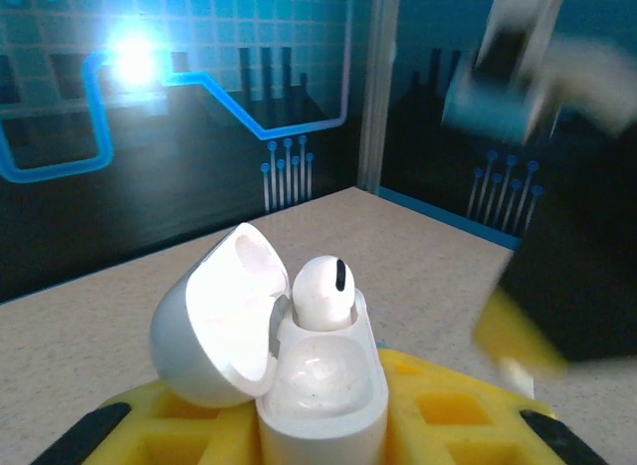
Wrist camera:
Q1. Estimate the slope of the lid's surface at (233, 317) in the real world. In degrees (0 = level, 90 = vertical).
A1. 57°

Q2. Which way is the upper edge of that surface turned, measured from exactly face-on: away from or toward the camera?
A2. Away from the camera

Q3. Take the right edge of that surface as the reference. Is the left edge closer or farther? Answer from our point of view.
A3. Closer

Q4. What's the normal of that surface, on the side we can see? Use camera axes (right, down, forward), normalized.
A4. [0.84, -0.52, -0.14]

